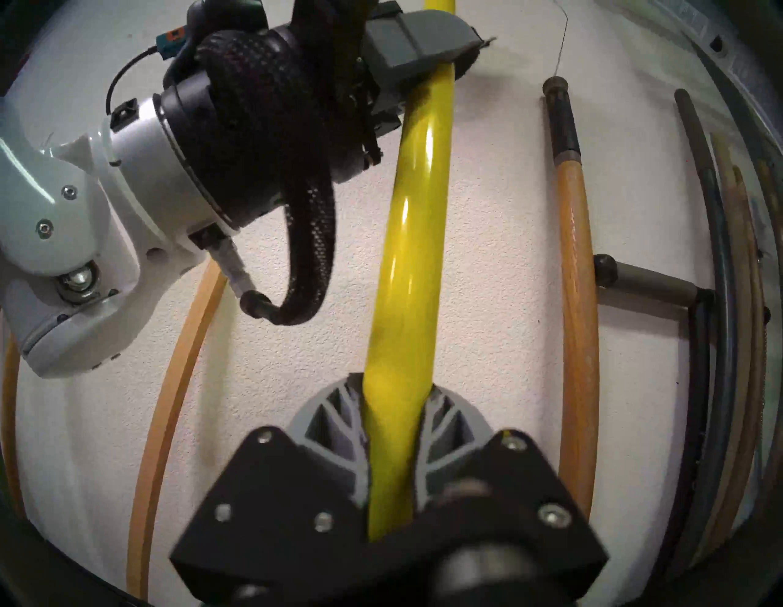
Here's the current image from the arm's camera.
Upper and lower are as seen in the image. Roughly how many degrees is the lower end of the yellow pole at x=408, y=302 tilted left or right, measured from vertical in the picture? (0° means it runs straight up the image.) Left by 6 deg.
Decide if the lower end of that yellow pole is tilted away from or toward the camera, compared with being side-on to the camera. Toward.
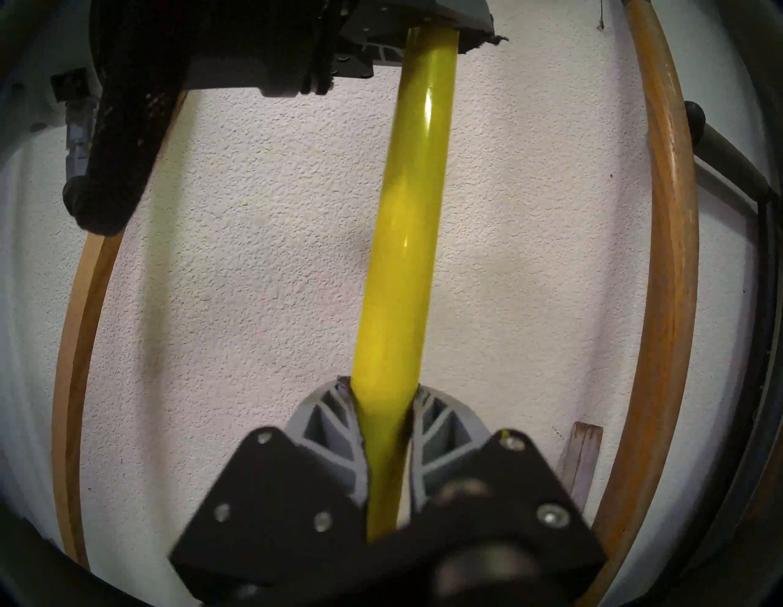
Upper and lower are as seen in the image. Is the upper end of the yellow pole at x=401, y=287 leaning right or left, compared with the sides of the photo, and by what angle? Right by 6 deg.
